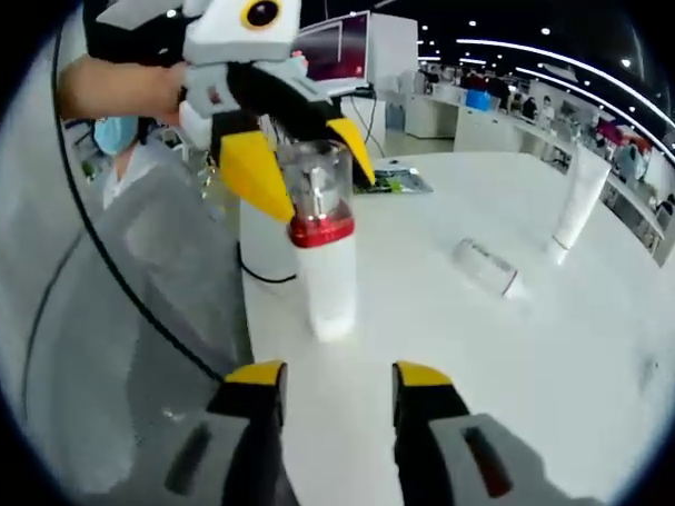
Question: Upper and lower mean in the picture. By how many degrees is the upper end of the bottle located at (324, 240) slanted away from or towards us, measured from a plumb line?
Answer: 3 degrees away

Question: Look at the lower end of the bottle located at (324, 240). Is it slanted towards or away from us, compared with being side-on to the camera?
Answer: Away

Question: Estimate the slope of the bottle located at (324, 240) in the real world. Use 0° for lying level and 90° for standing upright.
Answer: 86 degrees

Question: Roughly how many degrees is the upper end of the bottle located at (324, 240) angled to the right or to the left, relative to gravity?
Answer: 2 degrees right

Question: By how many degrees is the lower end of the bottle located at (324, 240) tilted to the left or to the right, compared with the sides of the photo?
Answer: 5 degrees right

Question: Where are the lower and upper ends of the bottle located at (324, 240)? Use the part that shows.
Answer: (333, 340) and (317, 141)

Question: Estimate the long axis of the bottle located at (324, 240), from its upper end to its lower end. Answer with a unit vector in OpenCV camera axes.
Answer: (0.03, 0.78, 0.63)

